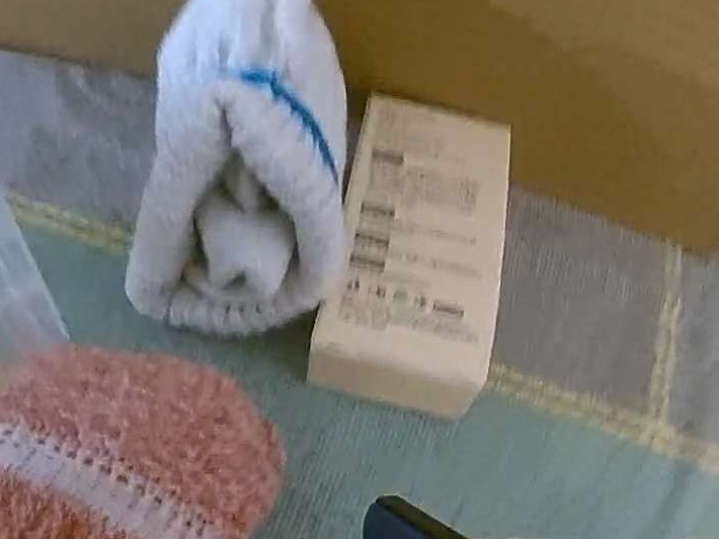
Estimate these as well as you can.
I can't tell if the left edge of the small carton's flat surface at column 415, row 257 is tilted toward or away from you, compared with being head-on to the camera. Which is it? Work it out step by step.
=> Normal (right, down, forward): x=0.15, y=-0.50, z=-0.85
Result: toward me
